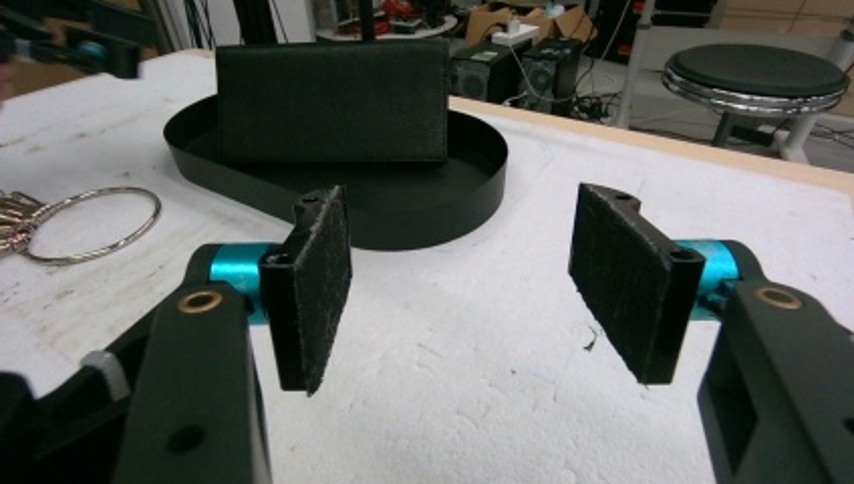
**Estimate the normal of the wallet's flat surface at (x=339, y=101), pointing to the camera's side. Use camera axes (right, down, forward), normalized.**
(-0.11, 0.08, -0.99)

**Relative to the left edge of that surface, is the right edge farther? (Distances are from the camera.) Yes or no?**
No.

